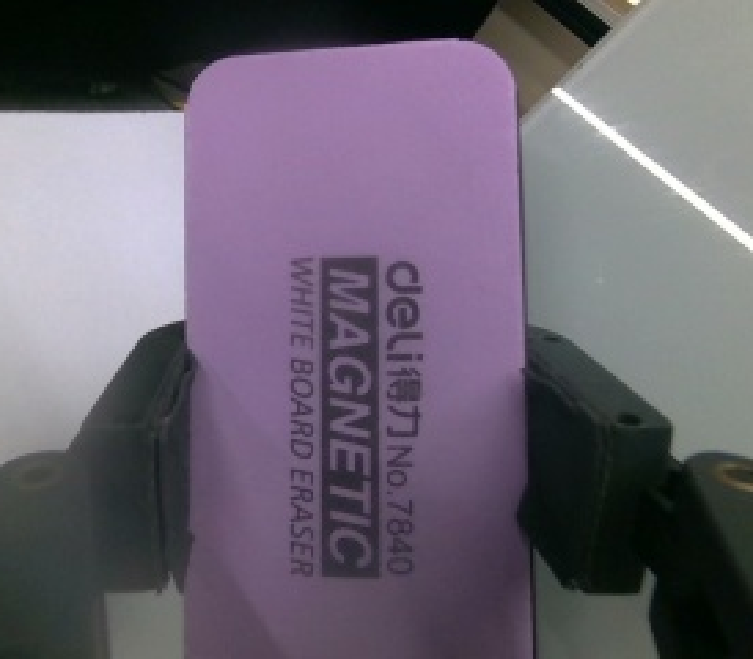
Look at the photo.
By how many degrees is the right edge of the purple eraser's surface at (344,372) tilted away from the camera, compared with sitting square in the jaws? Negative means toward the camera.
-8
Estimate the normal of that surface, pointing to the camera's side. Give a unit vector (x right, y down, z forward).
x=0.01, y=-0.03, z=-1.00
